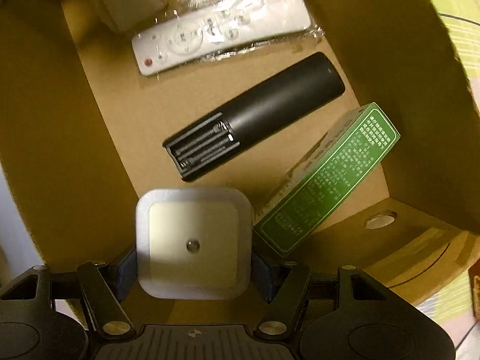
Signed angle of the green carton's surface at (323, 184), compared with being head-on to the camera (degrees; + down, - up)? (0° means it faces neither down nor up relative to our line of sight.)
7
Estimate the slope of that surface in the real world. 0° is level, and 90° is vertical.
2°
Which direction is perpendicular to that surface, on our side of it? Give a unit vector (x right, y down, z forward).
(-0.02, 0.11, -0.99)
